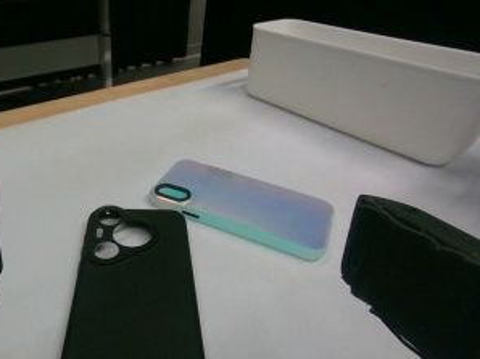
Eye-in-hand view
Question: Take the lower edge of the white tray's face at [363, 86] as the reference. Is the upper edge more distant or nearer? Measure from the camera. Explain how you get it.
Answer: Normal (right, down, forward): [-0.65, 0.36, -0.67]
Result: nearer

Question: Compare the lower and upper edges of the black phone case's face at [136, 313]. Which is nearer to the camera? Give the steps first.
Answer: Normal (right, down, forward): [0.17, -0.83, -0.54]
Result: the lower edge

